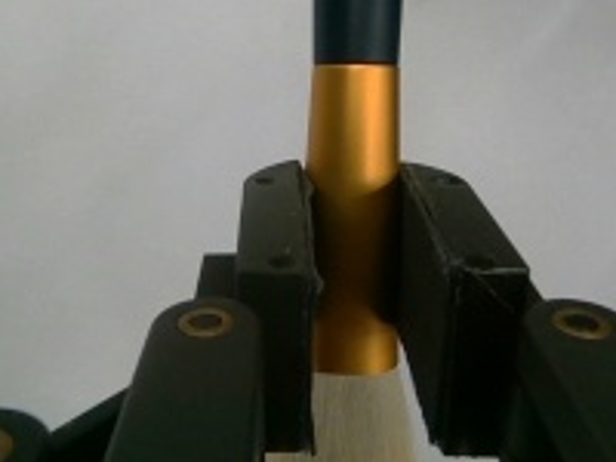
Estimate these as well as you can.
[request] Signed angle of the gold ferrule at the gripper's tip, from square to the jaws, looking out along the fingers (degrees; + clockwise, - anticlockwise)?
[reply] -3
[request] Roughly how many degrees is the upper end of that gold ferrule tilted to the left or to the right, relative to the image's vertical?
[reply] 1° left
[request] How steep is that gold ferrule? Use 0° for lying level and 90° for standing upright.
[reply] 23°
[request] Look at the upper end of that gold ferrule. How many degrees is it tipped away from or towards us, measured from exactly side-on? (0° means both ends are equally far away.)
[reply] 12° towards
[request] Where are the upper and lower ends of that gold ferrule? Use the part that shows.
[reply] 352,64 and 360,374
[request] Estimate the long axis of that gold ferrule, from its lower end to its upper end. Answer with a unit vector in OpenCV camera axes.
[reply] [-0.04, -0.98, -0.21]
